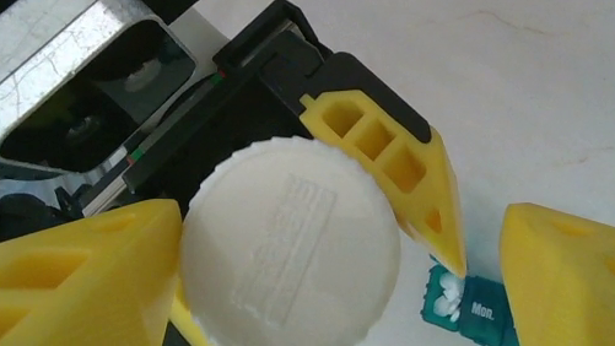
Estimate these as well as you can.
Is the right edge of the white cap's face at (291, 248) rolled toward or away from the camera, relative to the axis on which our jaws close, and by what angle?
3 degrees toward
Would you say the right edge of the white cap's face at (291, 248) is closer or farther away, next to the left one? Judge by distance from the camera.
closer
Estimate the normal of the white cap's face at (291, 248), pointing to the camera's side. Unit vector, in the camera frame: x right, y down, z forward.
(-0.11, -0.08, -0.99)
